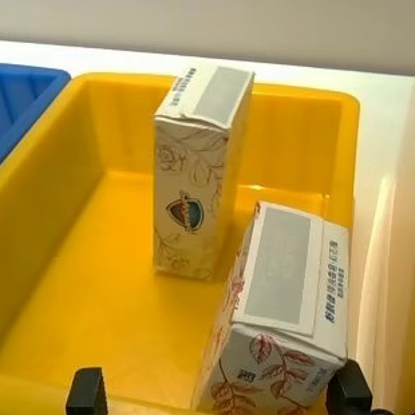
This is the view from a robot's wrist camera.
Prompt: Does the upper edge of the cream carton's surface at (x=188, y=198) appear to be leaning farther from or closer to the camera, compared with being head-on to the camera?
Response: Closer.

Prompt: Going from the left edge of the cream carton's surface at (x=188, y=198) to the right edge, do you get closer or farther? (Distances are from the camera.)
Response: Closer.

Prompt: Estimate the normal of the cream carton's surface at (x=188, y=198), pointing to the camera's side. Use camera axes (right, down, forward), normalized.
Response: [-0.21, 0.63, -0.75]

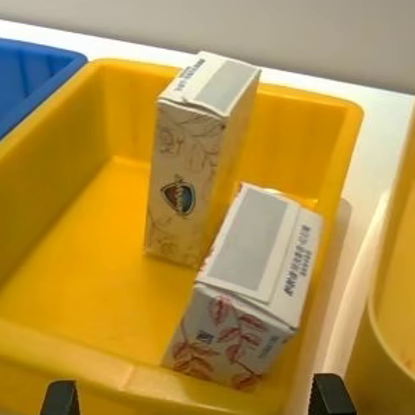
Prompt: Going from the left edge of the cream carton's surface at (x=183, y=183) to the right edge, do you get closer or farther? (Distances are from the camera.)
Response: Closer.

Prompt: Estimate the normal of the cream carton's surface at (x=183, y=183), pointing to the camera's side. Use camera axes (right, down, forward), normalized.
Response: [-0.28, 0.58, -0.76]

